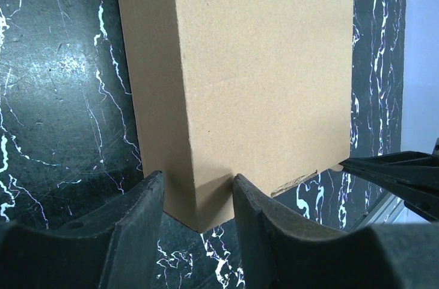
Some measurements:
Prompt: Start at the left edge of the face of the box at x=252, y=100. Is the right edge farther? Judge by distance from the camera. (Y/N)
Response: Y

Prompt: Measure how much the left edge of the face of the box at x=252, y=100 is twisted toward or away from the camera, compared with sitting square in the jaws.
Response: Toward the camera by 38°

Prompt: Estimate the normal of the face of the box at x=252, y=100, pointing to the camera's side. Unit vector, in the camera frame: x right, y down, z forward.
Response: [0.67, 0.10, -0.73]

